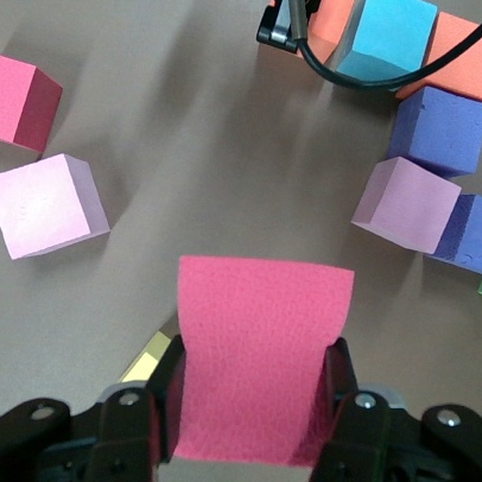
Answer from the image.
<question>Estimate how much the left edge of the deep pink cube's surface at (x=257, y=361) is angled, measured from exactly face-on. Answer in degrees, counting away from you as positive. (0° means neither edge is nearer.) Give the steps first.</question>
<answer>Normal (right, down, forward): x=-0.06, y=-0.24, z=-0.97
Result: 2</answer>
